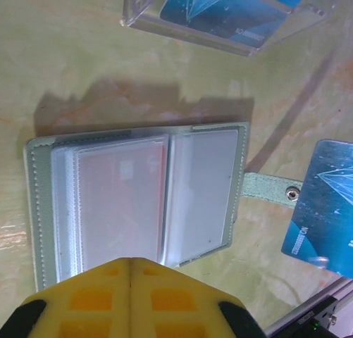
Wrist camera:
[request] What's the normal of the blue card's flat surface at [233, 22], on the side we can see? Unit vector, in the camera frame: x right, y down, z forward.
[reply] [0.35, 0.89, -0.30]
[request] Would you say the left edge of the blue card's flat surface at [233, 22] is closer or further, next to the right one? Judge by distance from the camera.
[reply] Closer.
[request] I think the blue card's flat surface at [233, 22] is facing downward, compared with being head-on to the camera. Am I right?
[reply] Yes.
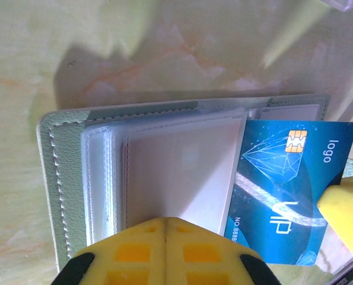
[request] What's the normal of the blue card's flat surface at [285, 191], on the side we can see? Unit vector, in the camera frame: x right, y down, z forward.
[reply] [0.05, 0.29, -0.96]
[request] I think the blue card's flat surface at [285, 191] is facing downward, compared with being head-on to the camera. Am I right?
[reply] Yes.
